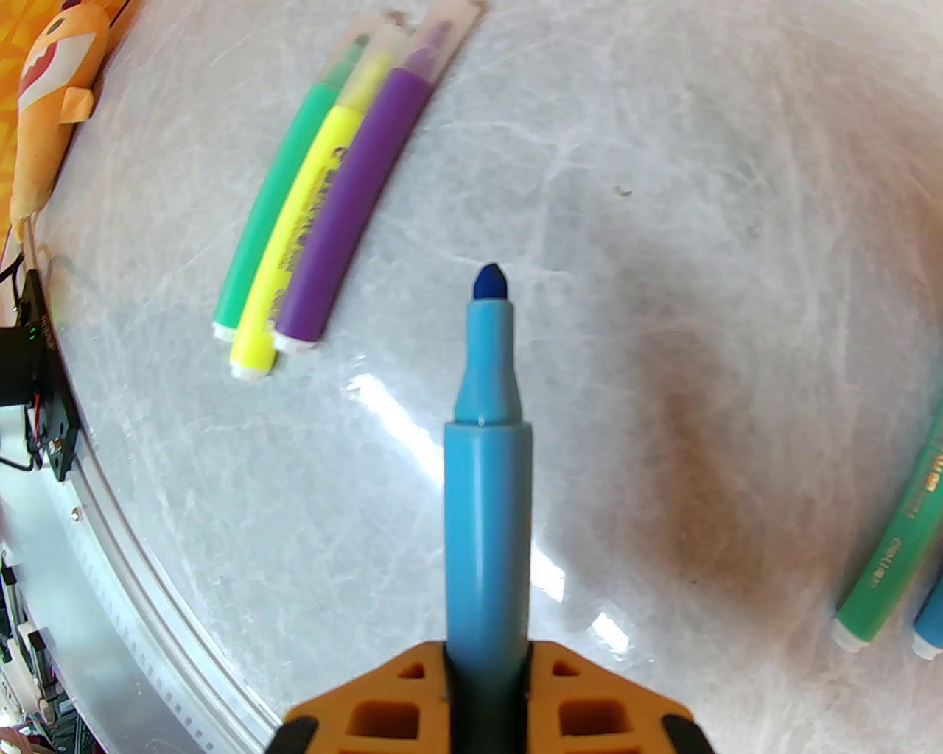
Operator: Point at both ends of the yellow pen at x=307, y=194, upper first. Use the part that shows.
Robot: x=400, y=27 and x=237, y=377
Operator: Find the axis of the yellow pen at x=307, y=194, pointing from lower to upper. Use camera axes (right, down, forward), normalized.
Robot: [0.41, -0.90, -0.15]
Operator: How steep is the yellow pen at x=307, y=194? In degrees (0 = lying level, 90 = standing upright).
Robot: 1°
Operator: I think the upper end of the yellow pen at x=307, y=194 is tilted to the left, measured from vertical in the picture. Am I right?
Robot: No
